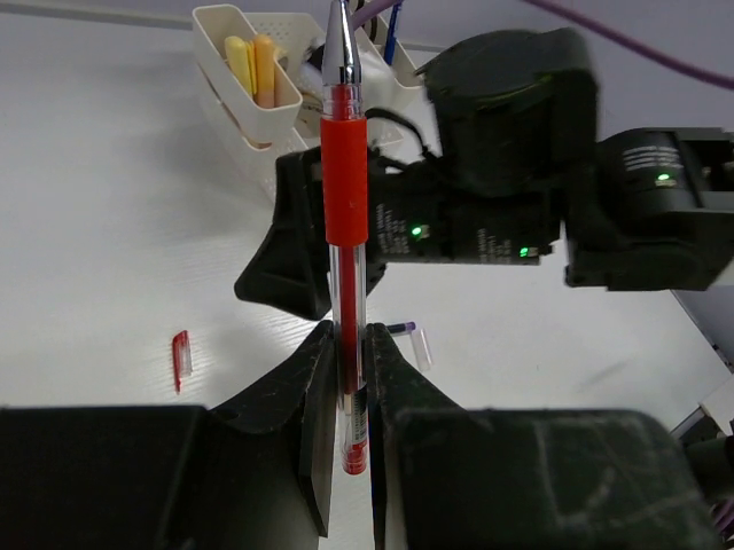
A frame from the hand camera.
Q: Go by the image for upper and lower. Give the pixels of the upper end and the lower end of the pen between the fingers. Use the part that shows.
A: (341, 0) and (351, 474)
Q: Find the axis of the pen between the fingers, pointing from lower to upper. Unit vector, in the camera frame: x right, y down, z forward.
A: [0.00, -0.87, -0.48]
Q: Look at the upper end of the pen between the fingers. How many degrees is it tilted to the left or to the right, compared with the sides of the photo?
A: To the left by 1 deg.
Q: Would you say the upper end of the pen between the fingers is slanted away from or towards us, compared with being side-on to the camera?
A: Towards us.
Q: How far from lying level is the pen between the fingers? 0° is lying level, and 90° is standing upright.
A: 54 deg.
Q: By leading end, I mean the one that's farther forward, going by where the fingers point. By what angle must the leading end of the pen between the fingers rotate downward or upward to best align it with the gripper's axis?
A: Turn it downward by 69 deg.
